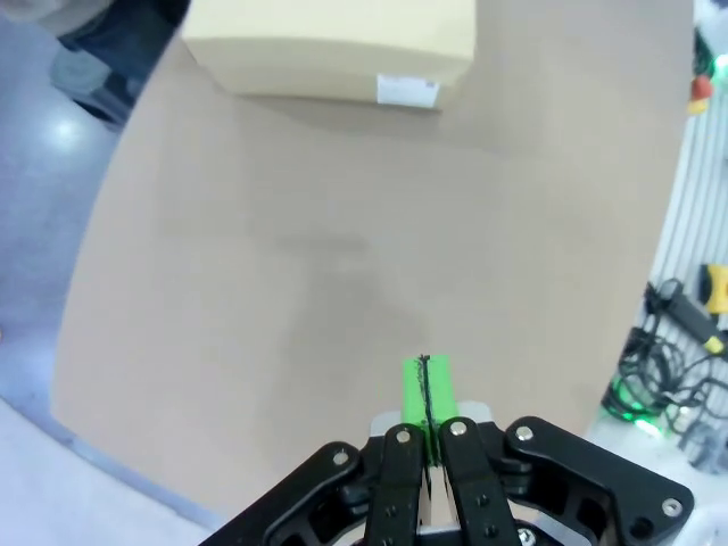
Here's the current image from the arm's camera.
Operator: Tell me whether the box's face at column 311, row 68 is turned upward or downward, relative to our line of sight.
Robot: Down.
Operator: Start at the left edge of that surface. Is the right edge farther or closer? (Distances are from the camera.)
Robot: Closer.
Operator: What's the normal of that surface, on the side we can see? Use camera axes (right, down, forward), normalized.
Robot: x=-0.11, y=0.99, z=0.05
